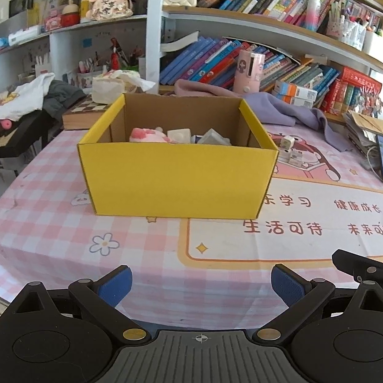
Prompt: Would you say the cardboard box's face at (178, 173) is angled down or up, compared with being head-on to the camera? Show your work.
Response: Normal (right, down, forward): [0.01, 0.64, -0.77]
Result: Down.

